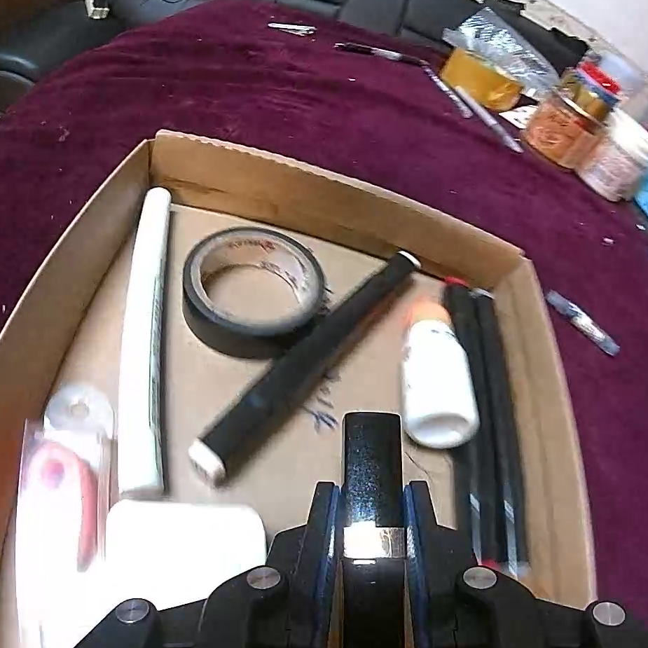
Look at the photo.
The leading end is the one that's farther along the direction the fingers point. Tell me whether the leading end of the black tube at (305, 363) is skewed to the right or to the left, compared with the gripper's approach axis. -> Right
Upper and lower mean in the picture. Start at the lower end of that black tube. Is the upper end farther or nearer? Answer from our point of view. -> Farther
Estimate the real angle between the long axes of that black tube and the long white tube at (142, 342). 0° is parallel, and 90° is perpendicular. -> 46°
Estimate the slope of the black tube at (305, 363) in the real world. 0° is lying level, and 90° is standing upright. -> 0°
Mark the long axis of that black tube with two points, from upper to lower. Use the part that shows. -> (412, 255) and (203, 475)
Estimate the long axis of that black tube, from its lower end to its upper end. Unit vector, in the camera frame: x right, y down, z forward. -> [0.56, -0.55, 0.61]
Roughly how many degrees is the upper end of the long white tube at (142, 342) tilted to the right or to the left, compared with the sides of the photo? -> Right by 3°
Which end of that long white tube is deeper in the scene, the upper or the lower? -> Upper
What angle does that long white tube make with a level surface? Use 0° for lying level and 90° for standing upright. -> 0°
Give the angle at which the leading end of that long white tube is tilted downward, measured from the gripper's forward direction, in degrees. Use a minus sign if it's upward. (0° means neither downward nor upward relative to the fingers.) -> -50
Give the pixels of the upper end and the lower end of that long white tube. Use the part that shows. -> (160, 187) and (144, 498)
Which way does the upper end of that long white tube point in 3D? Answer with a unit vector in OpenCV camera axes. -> [-0.17, -0.82, 0.55]
